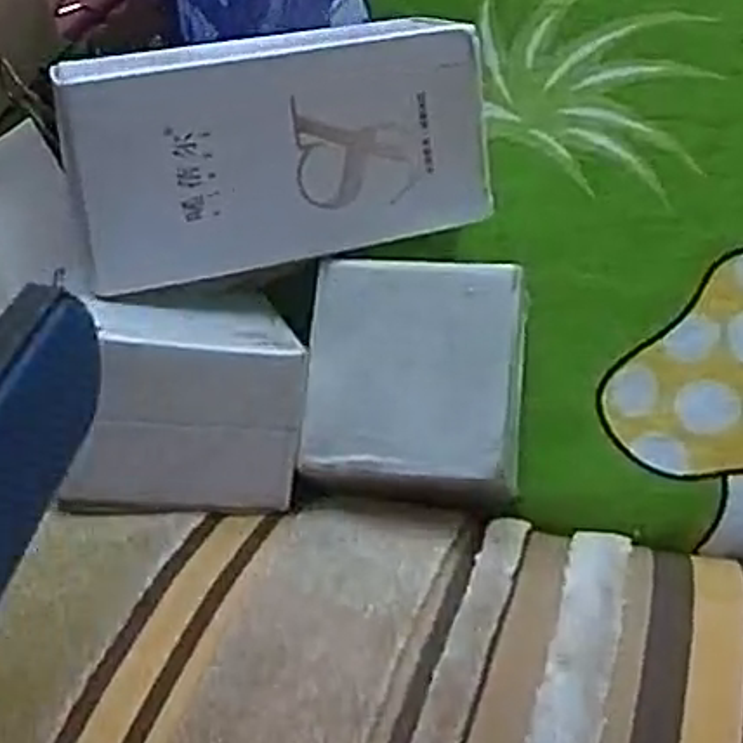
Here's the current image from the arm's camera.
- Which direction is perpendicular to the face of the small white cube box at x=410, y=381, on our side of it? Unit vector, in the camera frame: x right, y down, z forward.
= x=-0.17, y=-0.25, z=-0.95
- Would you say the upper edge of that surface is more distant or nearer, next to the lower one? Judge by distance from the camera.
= More distant
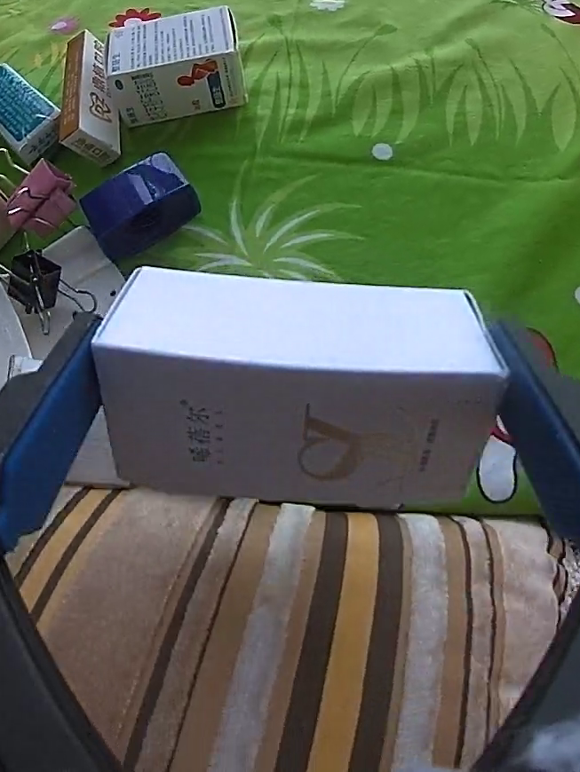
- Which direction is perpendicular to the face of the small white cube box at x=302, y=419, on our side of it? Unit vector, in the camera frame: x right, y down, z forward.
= x=-0.03, y=0.59, z=-0.81
